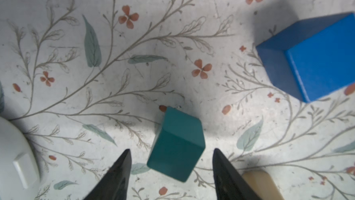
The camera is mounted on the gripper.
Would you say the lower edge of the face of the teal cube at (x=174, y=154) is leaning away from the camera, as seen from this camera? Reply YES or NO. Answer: YES
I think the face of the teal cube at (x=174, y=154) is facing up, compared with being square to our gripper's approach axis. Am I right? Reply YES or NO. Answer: YES
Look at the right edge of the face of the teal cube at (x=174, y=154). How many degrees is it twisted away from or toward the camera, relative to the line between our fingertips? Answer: 5 degrees toward
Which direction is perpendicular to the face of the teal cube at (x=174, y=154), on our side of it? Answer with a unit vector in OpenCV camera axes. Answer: x=-0.04, y=0.39, z=-0.92
